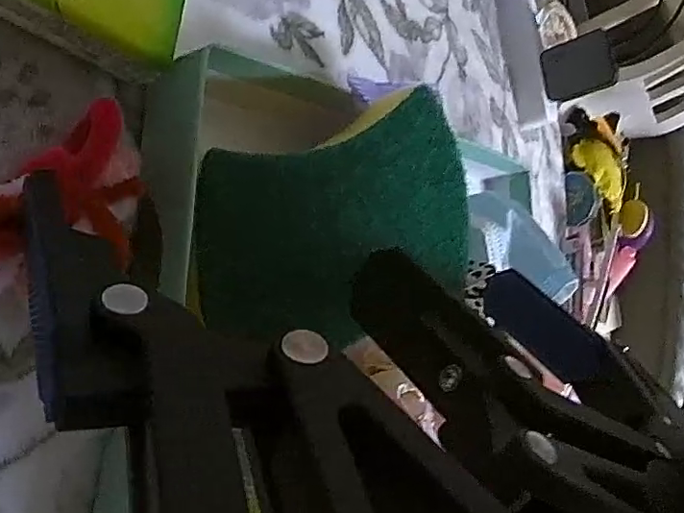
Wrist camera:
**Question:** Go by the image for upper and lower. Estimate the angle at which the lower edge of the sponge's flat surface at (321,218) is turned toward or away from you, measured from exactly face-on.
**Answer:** away by 2 degrees

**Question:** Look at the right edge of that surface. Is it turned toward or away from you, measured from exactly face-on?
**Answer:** away

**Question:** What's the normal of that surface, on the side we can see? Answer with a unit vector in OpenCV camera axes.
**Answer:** [0.56, 0.09, -0.82]

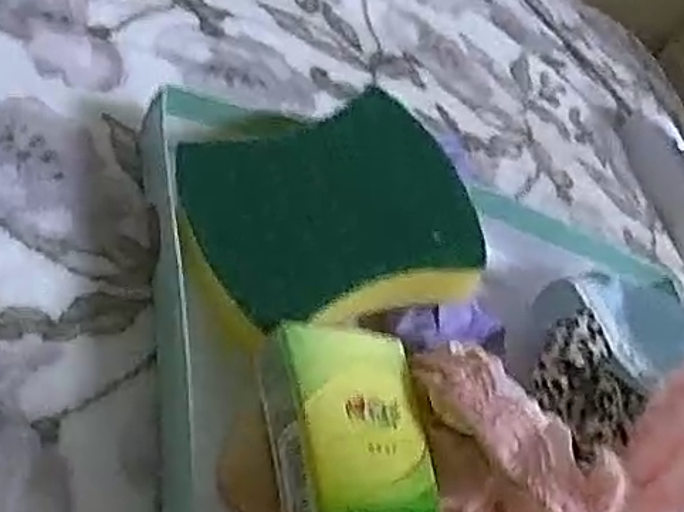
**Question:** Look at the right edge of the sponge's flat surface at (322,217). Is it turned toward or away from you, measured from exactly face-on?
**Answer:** away

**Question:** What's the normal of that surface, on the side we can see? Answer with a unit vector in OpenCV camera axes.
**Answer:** [0.21, -0.46, -0.86]

